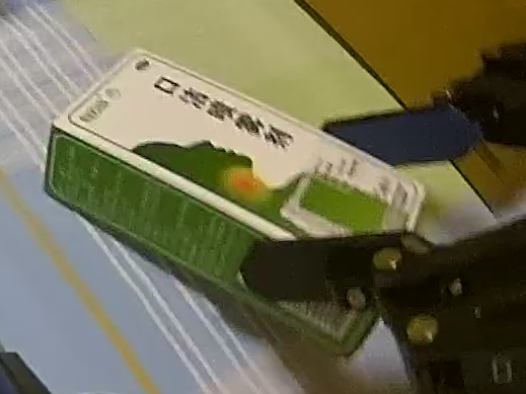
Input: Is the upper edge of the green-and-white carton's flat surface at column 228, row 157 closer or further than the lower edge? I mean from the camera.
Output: further
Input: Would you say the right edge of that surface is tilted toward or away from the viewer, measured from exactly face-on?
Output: away from the viewer
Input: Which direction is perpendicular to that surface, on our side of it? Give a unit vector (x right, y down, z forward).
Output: [0.25, -0.67, -0.70]
